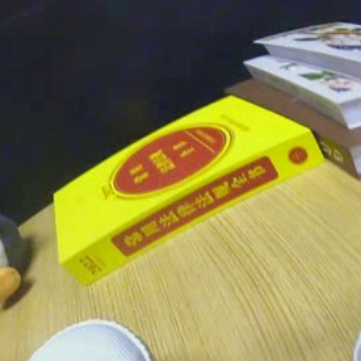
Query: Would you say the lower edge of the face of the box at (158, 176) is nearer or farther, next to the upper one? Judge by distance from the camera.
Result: Nearer.
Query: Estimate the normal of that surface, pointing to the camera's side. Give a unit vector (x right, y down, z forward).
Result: x=-0.48, y=-0.73, z=-0.48
